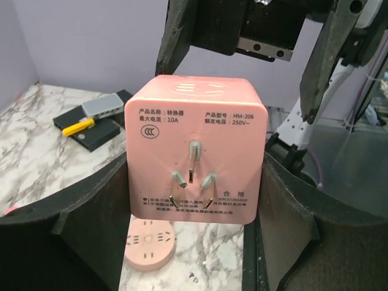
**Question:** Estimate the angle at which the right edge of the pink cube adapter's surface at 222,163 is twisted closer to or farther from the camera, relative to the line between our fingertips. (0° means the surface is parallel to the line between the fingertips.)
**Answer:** Closer by 1°

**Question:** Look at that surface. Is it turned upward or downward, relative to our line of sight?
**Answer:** Down

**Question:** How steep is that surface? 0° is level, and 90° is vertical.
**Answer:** 65°

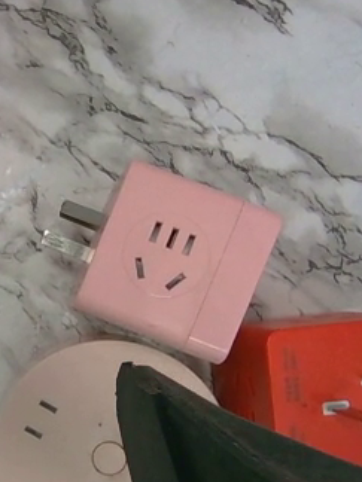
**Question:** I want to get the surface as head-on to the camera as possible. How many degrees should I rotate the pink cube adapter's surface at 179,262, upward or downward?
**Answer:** Turn it down by 3°

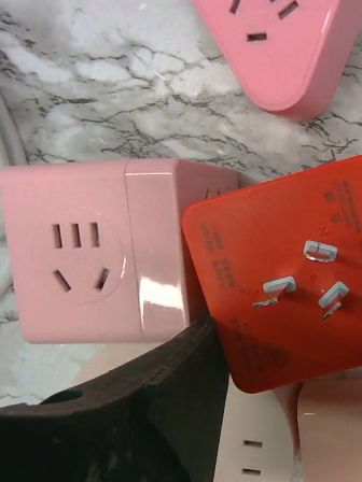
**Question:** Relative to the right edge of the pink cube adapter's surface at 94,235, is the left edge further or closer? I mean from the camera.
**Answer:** Further

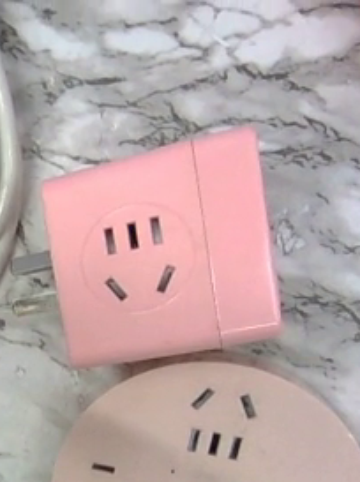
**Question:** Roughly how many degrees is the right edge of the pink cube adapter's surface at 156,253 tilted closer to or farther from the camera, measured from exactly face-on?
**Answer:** Closer by 3°

